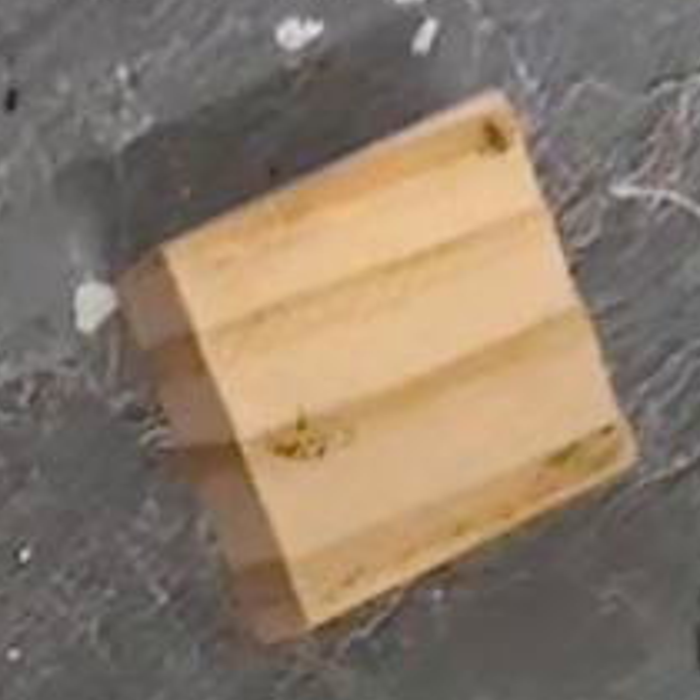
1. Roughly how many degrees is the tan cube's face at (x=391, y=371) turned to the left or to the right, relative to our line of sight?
right by 22 degrees
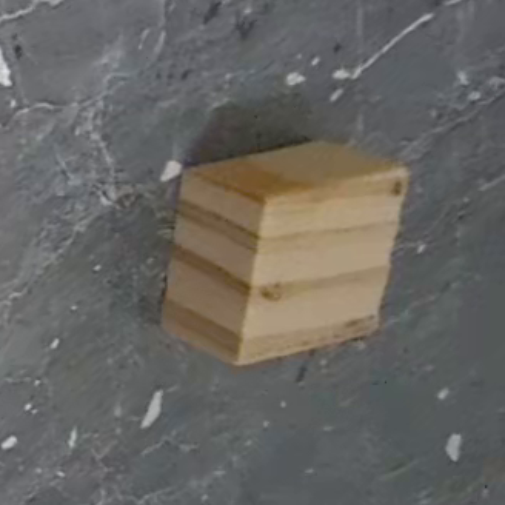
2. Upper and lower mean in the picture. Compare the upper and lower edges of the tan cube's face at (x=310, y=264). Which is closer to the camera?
upper
